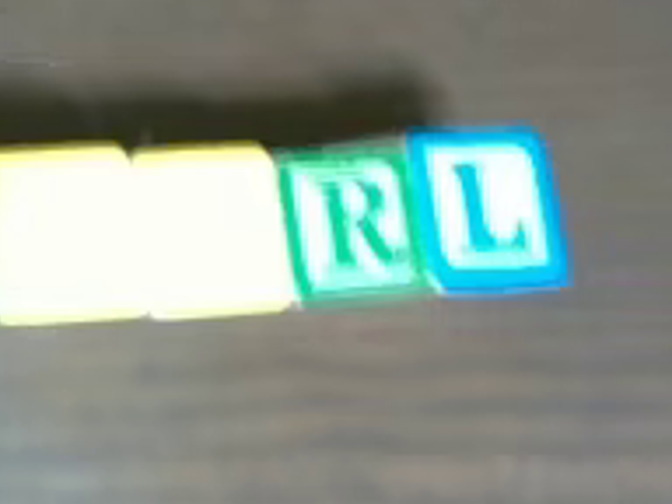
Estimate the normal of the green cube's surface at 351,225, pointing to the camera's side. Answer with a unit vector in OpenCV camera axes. [0.57, -0.03, -0.82]
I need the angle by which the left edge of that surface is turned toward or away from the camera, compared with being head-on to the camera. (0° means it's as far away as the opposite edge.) toward by 35°
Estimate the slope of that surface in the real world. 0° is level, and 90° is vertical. 0°
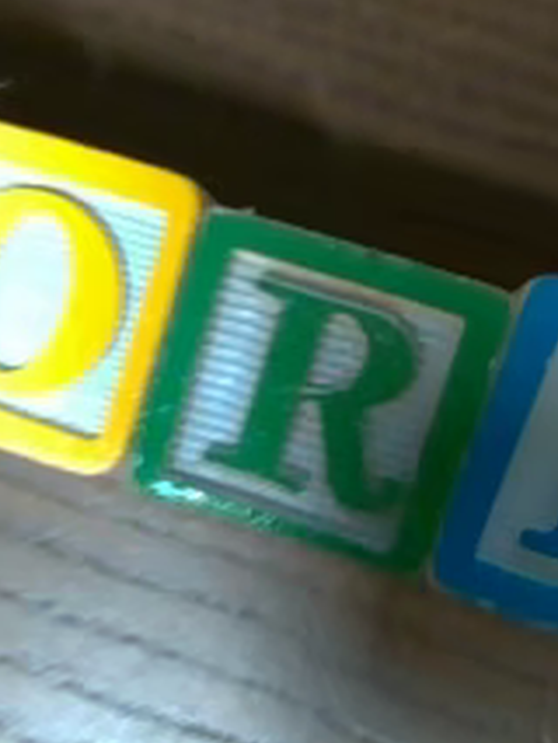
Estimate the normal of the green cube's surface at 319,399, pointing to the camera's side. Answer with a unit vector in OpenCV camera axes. [-0.11, 0.03, -0.99]
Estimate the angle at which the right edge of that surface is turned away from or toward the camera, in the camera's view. toward by 4°
